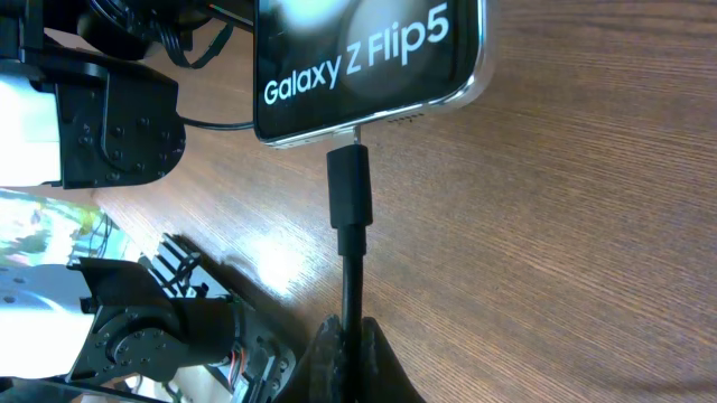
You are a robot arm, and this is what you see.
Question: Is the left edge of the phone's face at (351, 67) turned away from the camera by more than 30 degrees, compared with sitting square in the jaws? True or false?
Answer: True

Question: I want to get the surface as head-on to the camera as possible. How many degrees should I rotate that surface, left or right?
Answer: Turn it right by 44 degrees

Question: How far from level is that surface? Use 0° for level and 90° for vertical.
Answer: 14 degrees

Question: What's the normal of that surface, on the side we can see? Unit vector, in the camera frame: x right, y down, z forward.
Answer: (-0.65, 0.00, -0.76)

